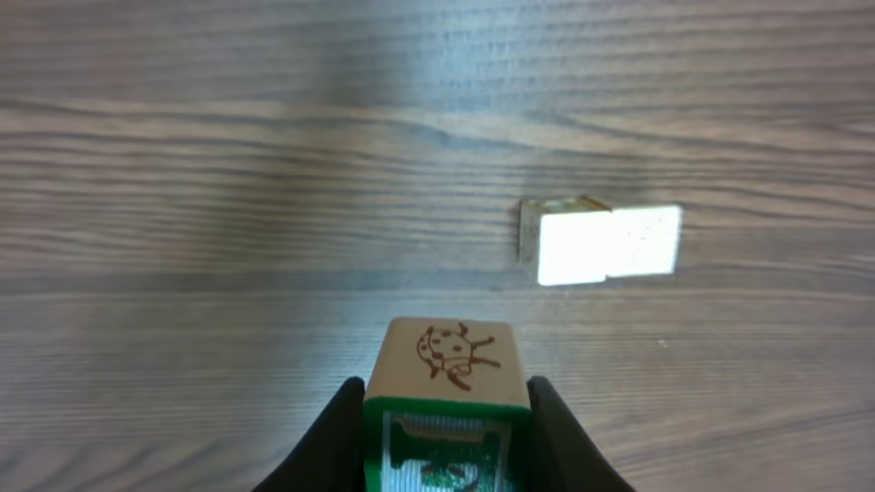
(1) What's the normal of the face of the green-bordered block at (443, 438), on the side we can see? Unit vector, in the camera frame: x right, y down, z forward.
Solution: x=0.01, y=0.23, z=-0.97
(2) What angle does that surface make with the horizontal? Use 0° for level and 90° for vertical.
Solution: 7 degrees
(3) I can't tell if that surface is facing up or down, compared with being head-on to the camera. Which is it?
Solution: Down
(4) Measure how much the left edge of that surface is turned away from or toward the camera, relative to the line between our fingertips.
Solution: 1 degree toward the camera
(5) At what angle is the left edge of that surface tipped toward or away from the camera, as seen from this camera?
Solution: 2 degrees toward the camera
